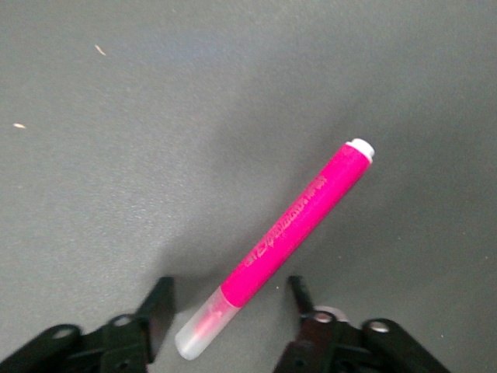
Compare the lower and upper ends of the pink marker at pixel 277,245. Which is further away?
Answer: lower
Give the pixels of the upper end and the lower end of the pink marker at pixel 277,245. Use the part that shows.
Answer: 368,143 and 179,352
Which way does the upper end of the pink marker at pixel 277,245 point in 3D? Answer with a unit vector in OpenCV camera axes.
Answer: [0.65, -0.75, -0.08]
